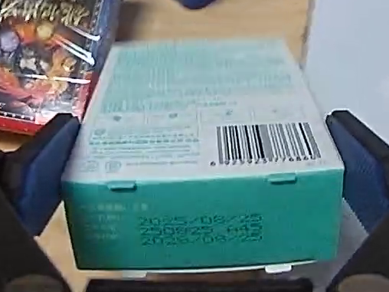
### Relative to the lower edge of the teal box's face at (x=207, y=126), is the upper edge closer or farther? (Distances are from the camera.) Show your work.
Normal (right, down, forward): [-0.02, -0.88, -0.47]
Result: farther

